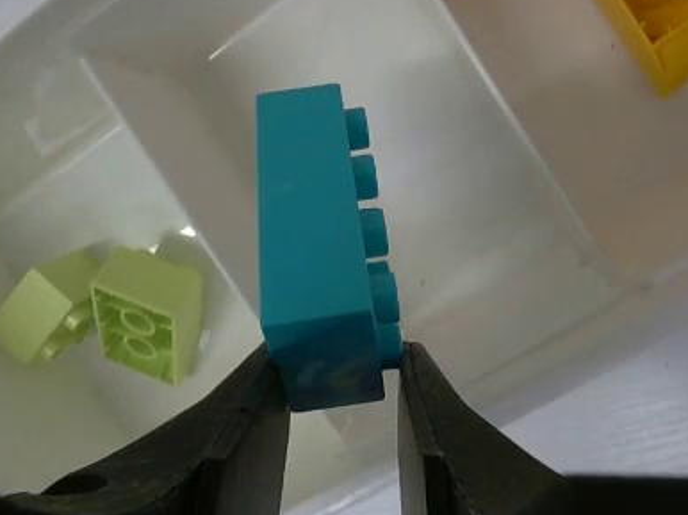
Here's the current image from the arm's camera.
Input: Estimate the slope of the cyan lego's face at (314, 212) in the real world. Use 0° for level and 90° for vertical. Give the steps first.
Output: Normal (right, down, forward): [-0.12, -0.64, -0.76]
Up: [-0.17, 0.19, -0.97]
Result: 51°.
